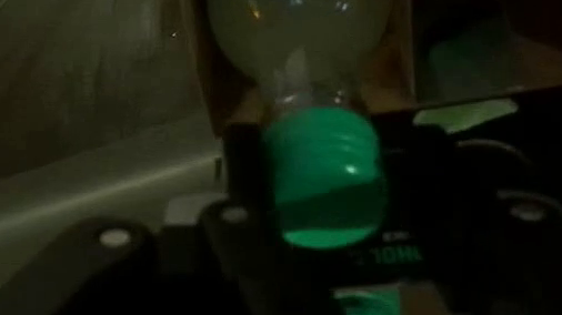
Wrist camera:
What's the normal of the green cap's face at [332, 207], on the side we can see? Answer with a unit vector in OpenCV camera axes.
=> (0.07, 0.40, -0.91)
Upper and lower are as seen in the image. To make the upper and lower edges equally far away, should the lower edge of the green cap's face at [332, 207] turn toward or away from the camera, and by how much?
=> turn it 27 degrees toward the camera
